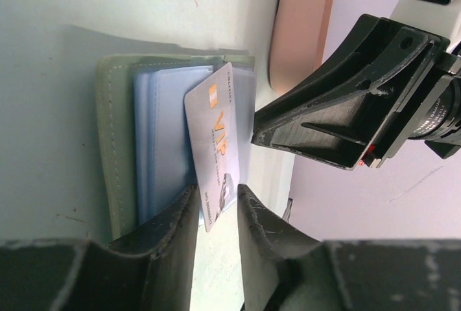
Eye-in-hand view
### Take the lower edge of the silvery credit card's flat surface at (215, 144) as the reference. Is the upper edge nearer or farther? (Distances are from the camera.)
nearer

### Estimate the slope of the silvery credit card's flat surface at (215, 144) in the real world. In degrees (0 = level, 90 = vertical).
3 degrees

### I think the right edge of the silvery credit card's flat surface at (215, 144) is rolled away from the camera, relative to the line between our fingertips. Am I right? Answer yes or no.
yes

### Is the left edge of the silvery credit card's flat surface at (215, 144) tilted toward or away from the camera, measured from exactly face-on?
toward

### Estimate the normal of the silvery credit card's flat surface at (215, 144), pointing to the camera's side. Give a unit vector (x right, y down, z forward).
x=0.93, y=0.14, z=-0.35

